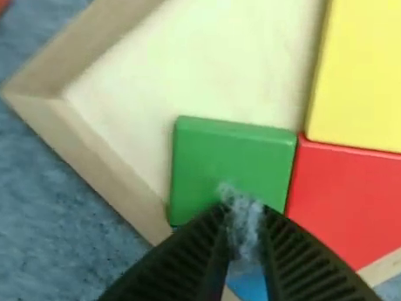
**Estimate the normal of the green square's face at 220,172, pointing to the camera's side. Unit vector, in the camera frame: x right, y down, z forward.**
(-0.21, 0.49, -0.85)

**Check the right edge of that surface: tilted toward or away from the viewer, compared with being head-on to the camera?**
toward

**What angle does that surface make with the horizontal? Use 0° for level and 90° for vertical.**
1 deg

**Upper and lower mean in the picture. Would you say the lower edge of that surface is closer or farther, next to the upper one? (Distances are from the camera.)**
farther

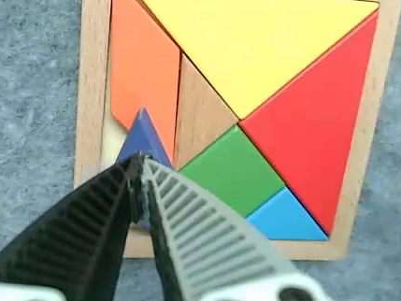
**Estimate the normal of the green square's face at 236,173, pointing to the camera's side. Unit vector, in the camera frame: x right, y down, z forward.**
(0.21, 0.34, -0.91)

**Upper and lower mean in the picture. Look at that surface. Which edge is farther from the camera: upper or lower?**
the lower edge

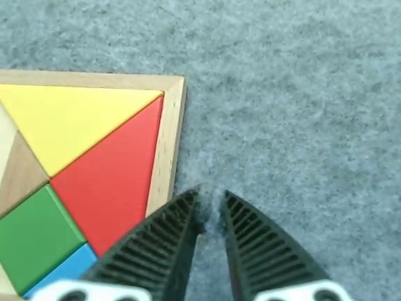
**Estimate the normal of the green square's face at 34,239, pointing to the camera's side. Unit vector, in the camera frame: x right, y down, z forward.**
(-0.14, -0.27, -0.95)

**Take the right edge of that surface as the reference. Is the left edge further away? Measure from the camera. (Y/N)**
Y

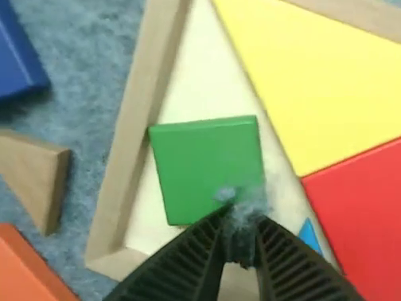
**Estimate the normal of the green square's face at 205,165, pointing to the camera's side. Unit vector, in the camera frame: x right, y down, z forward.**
(-0.25, 0.22, -0.94)

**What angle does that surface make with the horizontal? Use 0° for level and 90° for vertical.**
1 deg

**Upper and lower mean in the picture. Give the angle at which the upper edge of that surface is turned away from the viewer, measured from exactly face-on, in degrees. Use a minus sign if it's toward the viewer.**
-16

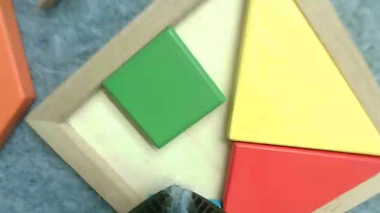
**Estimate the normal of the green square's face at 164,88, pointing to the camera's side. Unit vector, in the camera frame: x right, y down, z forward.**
(-0.06, 0.19, -0.98)

